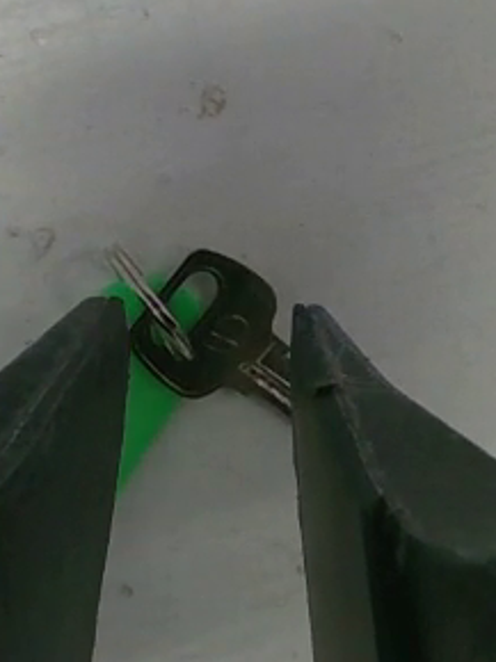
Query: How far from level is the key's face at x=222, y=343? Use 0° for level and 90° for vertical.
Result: 2°
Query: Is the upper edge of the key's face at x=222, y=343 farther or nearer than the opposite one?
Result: nearer
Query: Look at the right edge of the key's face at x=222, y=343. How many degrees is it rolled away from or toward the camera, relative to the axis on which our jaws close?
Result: away by 13°
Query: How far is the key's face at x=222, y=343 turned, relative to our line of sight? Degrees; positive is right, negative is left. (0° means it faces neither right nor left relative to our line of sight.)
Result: 12
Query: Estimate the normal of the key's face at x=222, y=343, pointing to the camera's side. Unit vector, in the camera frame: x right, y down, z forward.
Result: [0.22, 0.27, -0.94]
